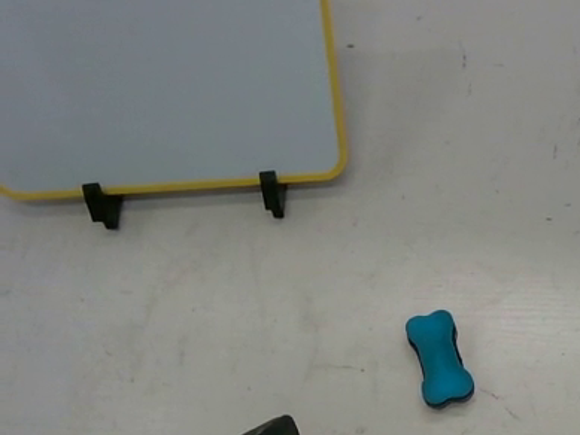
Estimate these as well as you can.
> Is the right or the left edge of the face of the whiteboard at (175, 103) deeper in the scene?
left
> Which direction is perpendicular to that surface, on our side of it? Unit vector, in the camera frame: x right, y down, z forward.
[-0.29, 0.13, -0.95]
